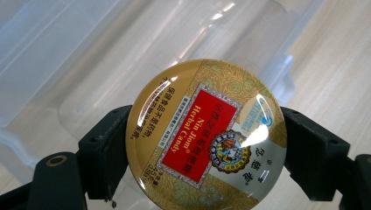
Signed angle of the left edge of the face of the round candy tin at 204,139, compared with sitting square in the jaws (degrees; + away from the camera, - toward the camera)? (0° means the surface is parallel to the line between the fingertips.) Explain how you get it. Normal (right, down, forward): x=-0.01, y=-0.07, z=-1.00
Line between the fingertips: x=1.00, y=0.01, z=0.00
Result: 0
